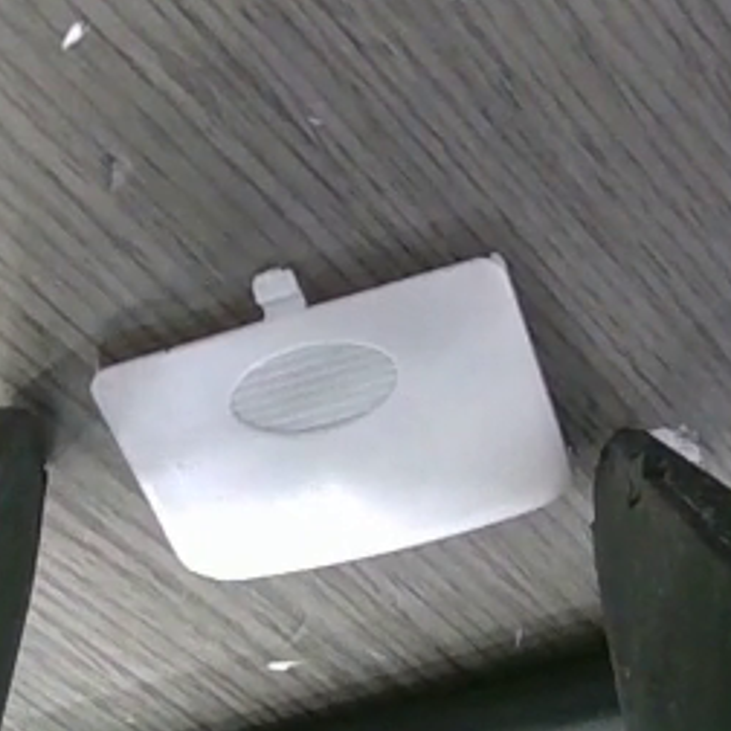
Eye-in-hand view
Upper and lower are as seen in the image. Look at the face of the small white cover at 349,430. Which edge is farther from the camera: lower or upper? Lower.
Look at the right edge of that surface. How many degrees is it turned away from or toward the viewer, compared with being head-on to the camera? Toward by 3 degrees.
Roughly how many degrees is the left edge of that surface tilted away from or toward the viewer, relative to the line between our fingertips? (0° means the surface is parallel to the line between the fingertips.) Away by 3 degrees.
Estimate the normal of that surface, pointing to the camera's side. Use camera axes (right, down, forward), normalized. x=-0.03, y=0.50, z=-0.87
